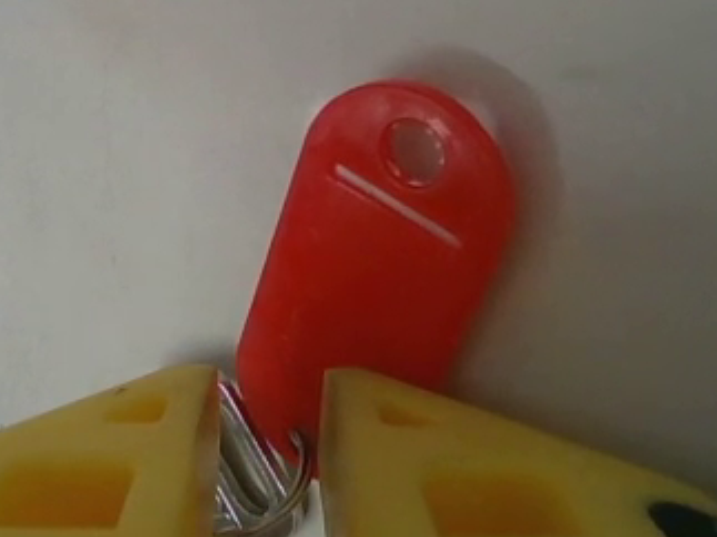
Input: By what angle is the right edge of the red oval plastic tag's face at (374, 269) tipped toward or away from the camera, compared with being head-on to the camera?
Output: toward by 32 degrees
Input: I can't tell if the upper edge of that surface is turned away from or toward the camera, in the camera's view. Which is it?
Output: toward
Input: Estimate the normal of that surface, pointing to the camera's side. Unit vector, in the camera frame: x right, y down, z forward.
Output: [-0.51, 0.33, -0.80]
